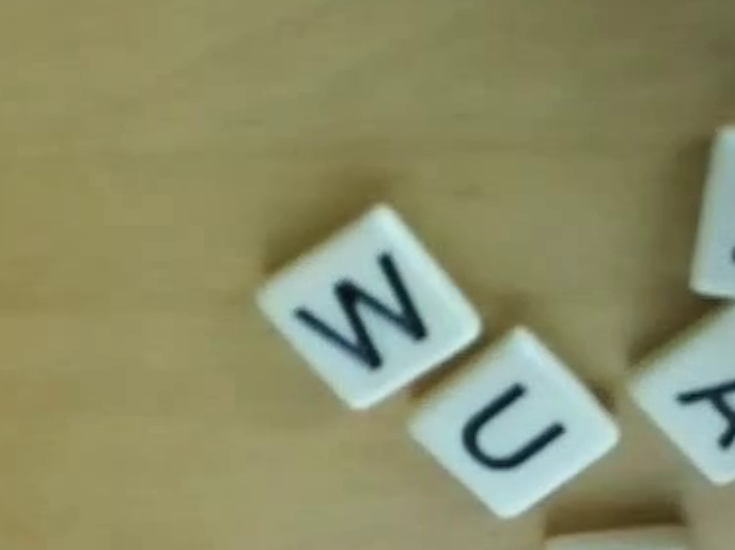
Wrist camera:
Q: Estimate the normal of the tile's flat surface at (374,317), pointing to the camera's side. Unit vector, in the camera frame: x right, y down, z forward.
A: [-0.11, 0.44, -0.89]
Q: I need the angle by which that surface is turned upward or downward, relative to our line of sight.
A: Downward by 28 degrees.
